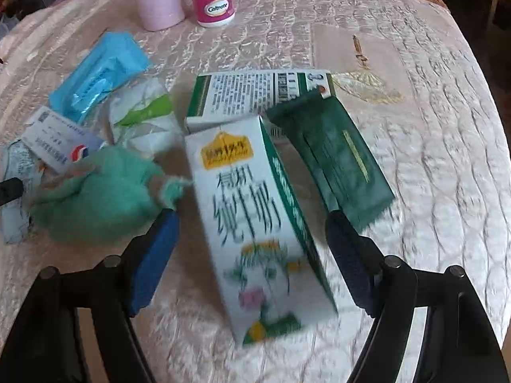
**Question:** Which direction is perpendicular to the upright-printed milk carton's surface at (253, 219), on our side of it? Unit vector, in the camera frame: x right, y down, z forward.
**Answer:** x=-0.06, y=-0.36, z=-0.93

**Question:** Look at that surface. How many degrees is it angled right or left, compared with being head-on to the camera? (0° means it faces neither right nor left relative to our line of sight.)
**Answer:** 4° left

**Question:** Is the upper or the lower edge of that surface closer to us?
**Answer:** The lower edge

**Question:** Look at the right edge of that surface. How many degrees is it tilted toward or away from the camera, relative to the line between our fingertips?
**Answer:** 5° toward the camera

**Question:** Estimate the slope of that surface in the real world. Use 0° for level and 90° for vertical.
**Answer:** 1°

